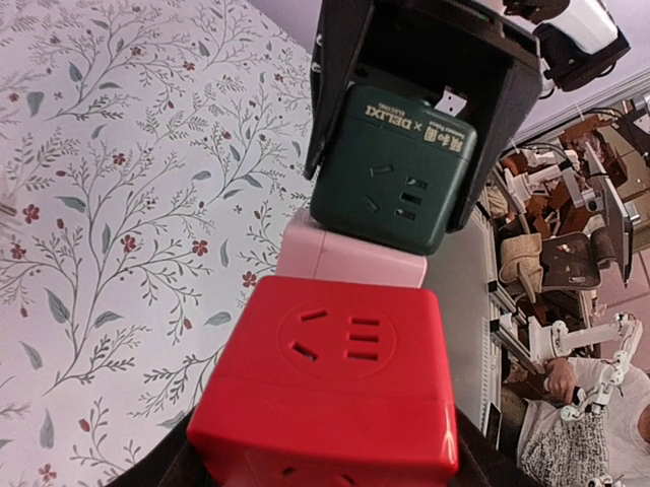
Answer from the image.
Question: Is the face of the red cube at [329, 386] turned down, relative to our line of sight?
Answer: No.

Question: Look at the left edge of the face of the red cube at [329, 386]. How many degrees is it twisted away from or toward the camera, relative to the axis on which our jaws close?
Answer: 0°.

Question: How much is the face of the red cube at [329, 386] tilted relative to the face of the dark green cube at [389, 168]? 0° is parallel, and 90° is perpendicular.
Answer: 77°.

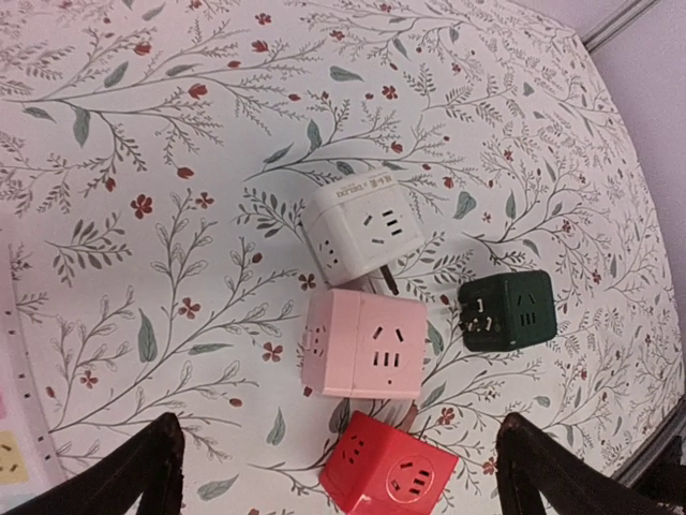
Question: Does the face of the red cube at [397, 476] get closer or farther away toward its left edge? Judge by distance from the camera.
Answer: Closer.

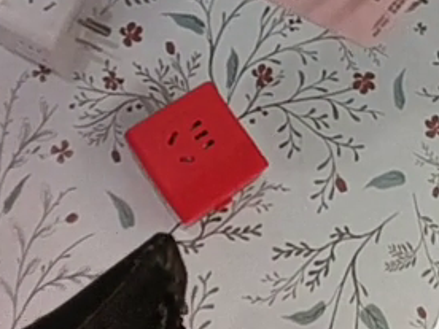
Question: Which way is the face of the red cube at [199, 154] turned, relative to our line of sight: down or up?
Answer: Up.

